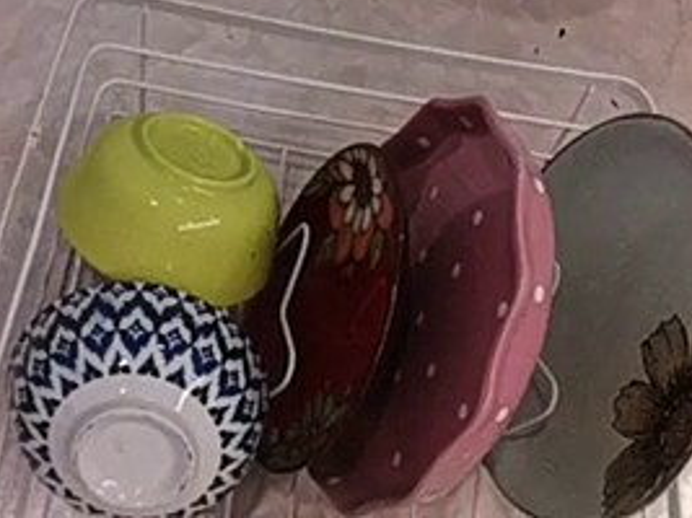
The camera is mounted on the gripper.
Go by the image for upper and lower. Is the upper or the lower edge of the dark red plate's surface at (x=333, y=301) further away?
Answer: the upper edge
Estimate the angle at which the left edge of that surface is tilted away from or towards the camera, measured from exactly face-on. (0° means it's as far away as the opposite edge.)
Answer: 59 degrees away from the camera
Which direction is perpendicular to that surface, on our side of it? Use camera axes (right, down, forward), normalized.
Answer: x=-0.83, y=-0.20, z=-0.52
